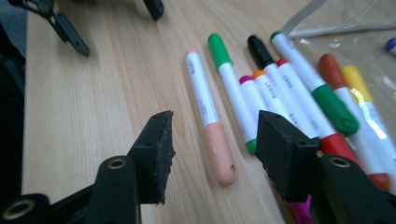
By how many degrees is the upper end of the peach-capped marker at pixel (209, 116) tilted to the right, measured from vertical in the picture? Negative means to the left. -16
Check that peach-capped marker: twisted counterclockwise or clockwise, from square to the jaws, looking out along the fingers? counterclockwise
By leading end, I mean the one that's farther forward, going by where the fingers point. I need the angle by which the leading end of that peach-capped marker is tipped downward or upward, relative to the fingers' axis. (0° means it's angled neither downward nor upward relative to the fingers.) upward by 44 deg
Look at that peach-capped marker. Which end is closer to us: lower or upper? the lower end
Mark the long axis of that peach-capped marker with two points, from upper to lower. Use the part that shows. (190, 50) and (228, 184)
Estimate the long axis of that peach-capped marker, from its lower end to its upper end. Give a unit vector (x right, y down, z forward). (-0.22, -0.86, 0.45)
